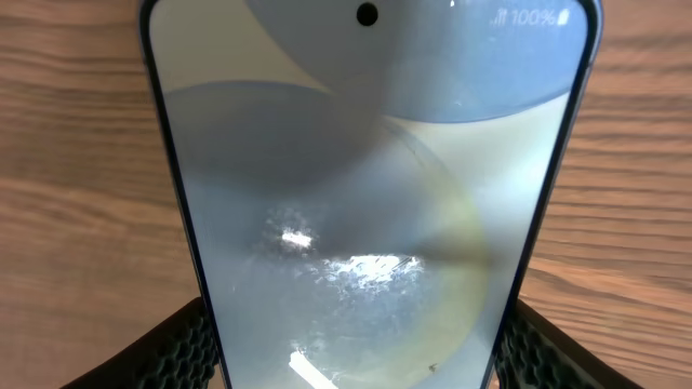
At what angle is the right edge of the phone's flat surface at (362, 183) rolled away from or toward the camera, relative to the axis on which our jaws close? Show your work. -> Normal (right, down, forward): [-0.04, 0.45, -0.89]
Line between the fingertips: [1.00, 0.01, 0.00]
Result: Toward the camera by 2°.
